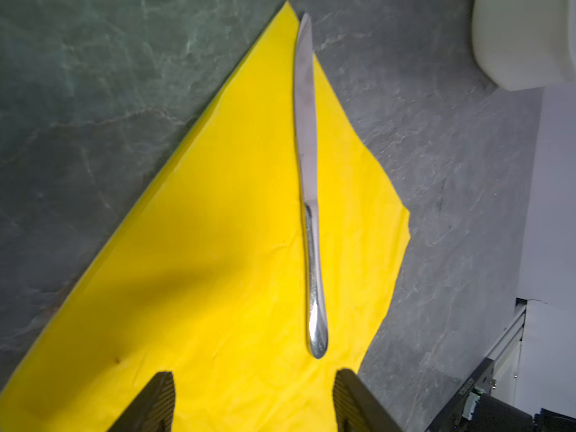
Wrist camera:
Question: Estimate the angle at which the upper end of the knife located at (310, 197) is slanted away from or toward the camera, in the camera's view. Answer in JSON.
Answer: {"direction": "toward", "degrees": 7}

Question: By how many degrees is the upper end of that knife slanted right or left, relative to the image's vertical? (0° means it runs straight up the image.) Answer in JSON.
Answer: {"direction": "left", "degrees": 3}

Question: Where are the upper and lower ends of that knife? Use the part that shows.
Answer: (300, 14) and (318, 358)

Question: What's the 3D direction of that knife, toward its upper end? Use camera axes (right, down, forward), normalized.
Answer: [-0.07, -0.99, -0.15]

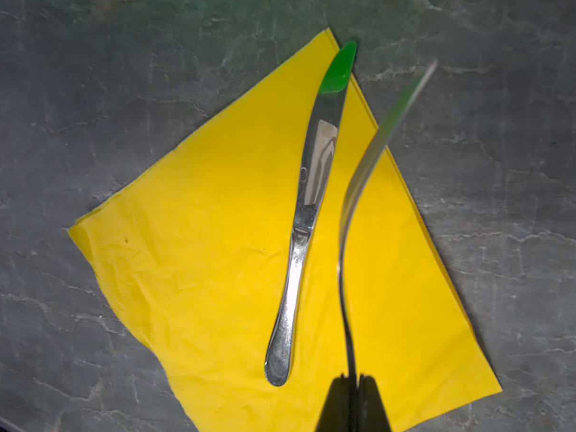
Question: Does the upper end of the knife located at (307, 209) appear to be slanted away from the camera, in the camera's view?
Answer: No.

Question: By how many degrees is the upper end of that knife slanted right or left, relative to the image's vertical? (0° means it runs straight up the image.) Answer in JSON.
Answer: {"direction": "right", "degrees": 11}

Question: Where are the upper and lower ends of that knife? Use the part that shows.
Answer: (341, 36) and (272, 385)

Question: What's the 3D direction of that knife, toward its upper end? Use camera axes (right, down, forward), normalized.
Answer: [0.18, -0.93, -0.30]

